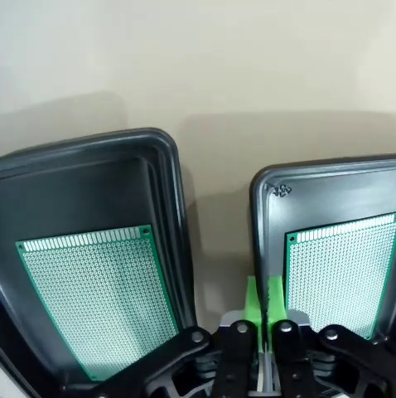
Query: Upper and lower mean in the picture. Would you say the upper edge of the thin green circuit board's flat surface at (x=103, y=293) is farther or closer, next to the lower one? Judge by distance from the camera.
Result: closer
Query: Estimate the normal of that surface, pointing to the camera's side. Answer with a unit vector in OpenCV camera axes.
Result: x=0.06, y=0.39, z=-0.92
